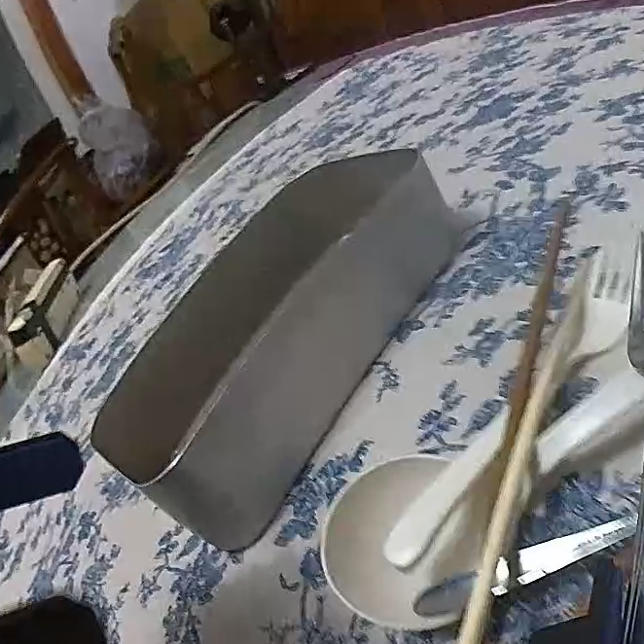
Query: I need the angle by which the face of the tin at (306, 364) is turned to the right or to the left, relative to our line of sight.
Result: 35 deg right
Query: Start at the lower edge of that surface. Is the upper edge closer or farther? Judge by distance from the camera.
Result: Closer
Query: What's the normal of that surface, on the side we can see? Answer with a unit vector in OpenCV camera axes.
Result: [0.59, 0.07, -0.80]
